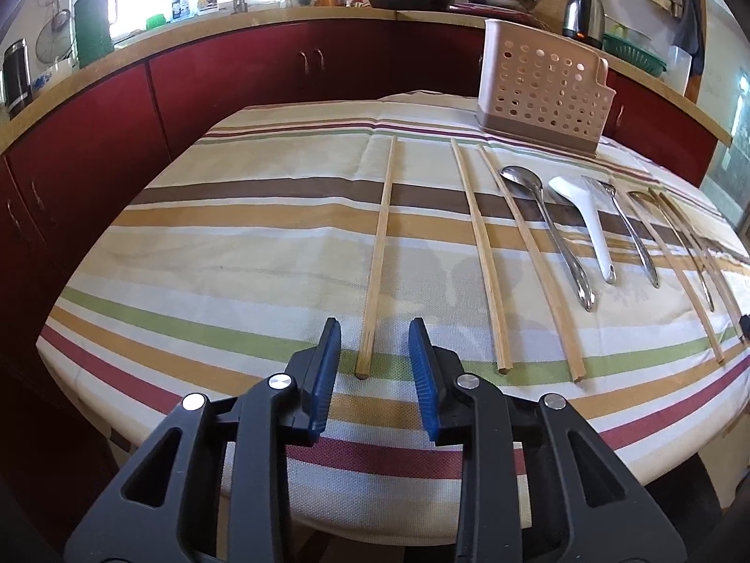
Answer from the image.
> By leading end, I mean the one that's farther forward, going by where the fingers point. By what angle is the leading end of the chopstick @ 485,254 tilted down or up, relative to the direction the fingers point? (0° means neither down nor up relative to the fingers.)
31 degrees up
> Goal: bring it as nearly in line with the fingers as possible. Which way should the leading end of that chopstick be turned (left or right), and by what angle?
Turn it 7 degrees left
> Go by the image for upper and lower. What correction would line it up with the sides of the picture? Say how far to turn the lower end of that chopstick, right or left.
Turn it 13 degrees left
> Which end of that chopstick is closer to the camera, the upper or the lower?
Lower
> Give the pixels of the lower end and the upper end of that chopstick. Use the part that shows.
505,373 and 452,138
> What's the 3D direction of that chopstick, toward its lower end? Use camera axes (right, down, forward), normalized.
(-0.10, 0.78, -0.62)
